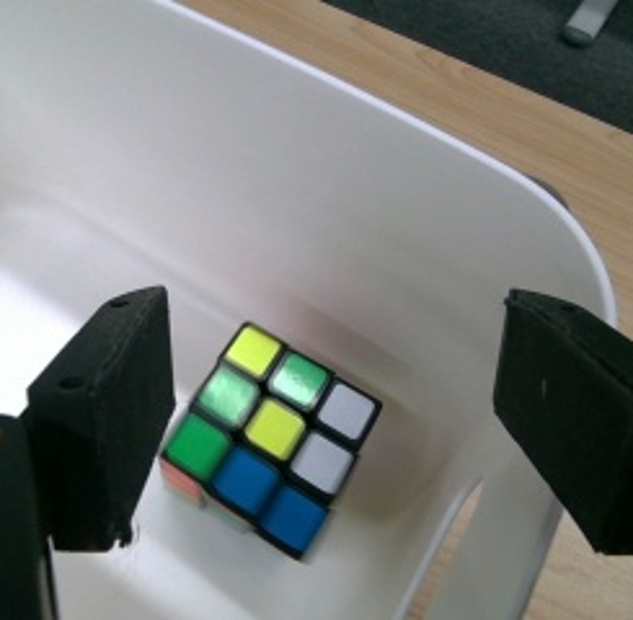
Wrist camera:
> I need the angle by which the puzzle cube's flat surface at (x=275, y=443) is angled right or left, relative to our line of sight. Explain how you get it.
Normal (right, down, forward): x=0.06, y=-0.38, z=-0.92
Result: 0°
